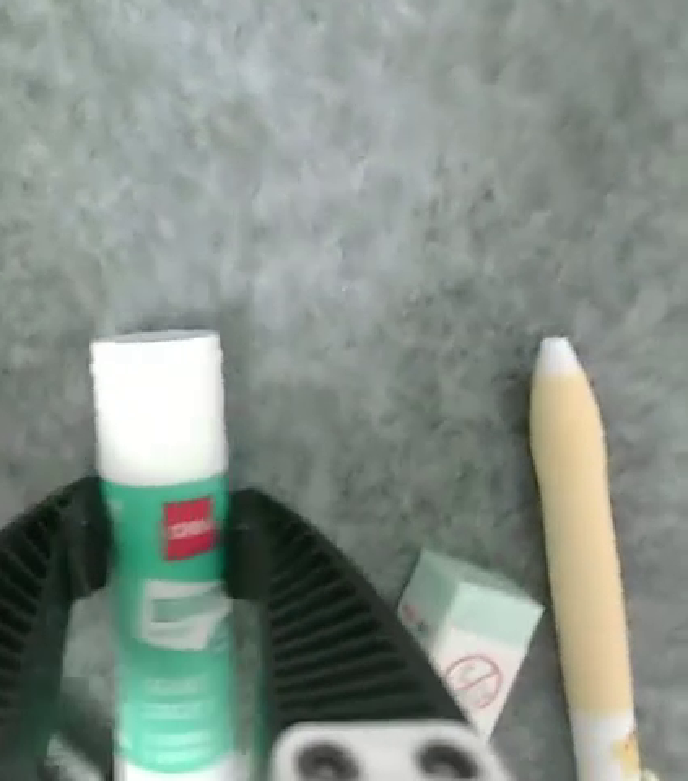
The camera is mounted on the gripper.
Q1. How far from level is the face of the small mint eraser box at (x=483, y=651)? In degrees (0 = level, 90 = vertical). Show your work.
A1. Normal (right, down, forward): (0.28, 0.11, -0.95)
Up: (0.28, 0.17, -0.94)
Result: 4 degrees

